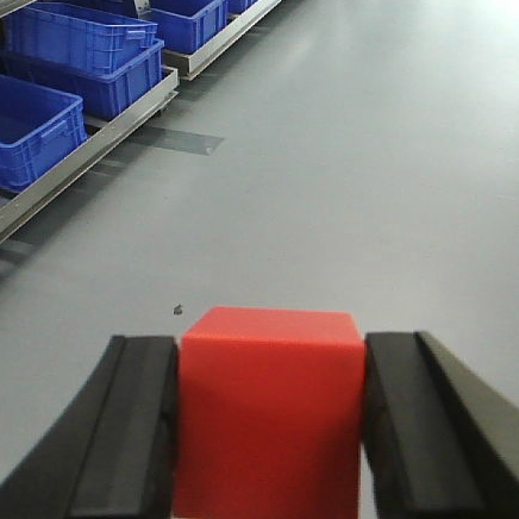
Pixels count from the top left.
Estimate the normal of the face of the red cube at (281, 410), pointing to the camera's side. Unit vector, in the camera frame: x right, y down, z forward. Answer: (-0.01, 0.27, -0.96)
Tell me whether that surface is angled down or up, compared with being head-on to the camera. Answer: Down.
